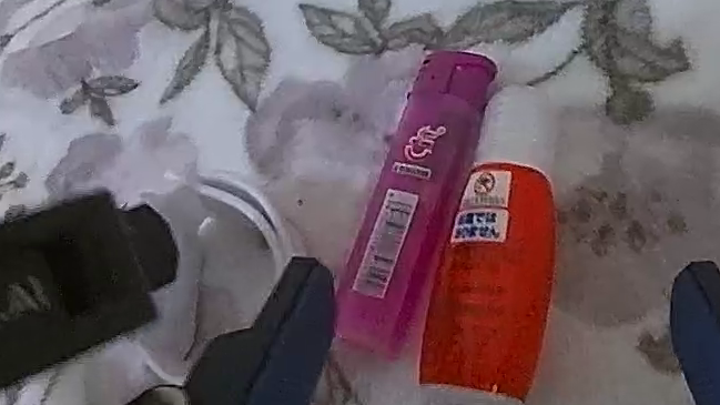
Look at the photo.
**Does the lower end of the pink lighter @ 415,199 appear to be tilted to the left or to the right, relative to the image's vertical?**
left

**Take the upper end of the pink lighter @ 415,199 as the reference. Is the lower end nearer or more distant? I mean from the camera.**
nearer

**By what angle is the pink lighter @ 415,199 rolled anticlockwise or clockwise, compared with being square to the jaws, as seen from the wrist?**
clockwise by 21 degrees

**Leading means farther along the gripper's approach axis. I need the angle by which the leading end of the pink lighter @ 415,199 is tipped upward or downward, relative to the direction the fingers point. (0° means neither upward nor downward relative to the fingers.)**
up by 46 degrees

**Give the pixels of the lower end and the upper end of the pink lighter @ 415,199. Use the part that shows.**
366,348 and 467,50

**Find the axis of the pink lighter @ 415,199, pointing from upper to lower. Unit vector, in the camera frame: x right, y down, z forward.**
(-0.34, 0.90, -0.27)

